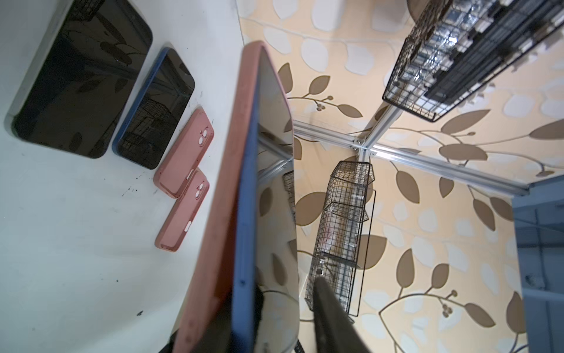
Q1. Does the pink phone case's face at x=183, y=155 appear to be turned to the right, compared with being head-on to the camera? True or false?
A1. true

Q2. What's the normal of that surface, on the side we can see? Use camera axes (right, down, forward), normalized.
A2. [0.95, 0.28, -0.10]

